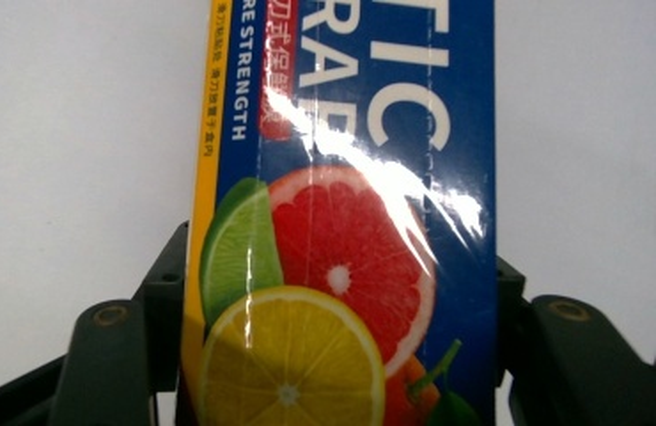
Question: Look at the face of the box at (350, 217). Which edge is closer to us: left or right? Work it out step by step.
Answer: Normal (right, down, forward): x=0.13, y=-0.13, z=-0.98
Result: left

